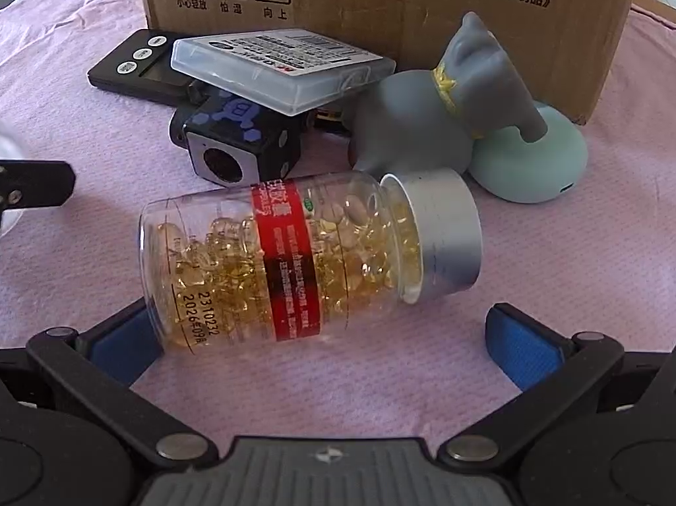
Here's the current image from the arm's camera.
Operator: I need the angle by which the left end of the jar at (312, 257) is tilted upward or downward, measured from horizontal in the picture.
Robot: 10 degrees down
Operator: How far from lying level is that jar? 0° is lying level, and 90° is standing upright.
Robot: 1 degree
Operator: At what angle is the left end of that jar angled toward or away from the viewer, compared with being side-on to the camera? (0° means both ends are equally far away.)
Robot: 9 degrees toward
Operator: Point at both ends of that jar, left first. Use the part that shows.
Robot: (143, 286) and (479, 224)
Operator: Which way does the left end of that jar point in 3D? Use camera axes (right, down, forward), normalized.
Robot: (-0.96, 0.18, -0.20)
